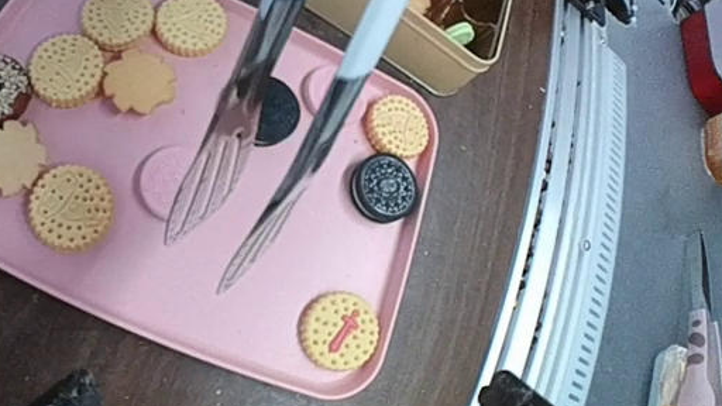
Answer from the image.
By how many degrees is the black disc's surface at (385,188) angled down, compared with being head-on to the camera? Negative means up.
-18
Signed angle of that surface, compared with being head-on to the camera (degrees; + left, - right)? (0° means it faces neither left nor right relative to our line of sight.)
-28
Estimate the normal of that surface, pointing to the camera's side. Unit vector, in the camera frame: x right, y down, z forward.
[0.41, -0.25, -0.88]
